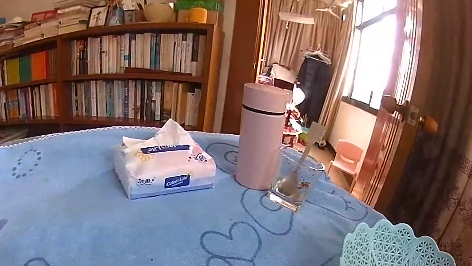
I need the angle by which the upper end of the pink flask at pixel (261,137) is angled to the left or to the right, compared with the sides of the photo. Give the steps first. Ends: upper (264,85); lower (256,189)
Result: To the right by 5 deg
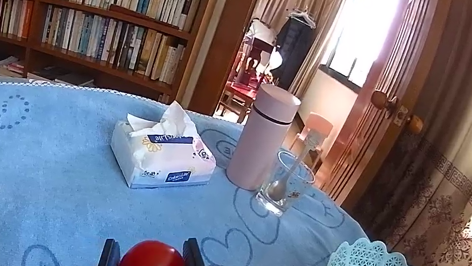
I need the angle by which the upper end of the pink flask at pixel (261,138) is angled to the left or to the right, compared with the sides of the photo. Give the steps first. Ends: upper (281,88); lower (240,187)
Result: To the right by 22 deg
